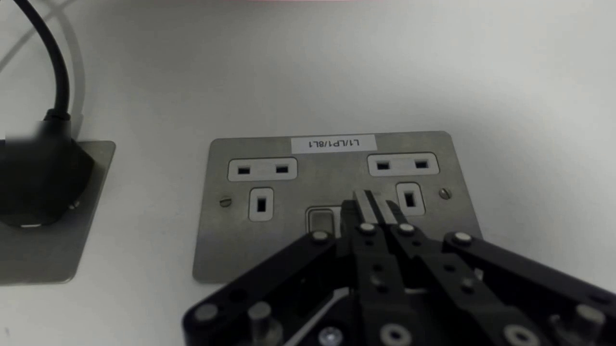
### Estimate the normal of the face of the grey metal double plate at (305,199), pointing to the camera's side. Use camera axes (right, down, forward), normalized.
[-0.01, -0.51, -0.86]

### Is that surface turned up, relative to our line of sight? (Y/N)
Y

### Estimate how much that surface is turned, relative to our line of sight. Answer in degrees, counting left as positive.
1

